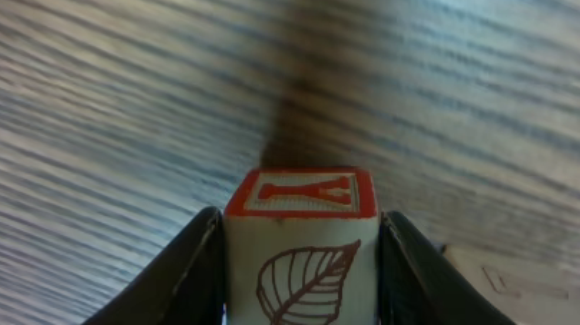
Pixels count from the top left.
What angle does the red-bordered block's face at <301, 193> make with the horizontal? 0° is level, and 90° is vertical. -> 87 degrees
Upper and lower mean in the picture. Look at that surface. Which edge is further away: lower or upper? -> the upper edge
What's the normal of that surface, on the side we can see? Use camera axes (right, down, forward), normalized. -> (0.01, -0.95, -0.33)
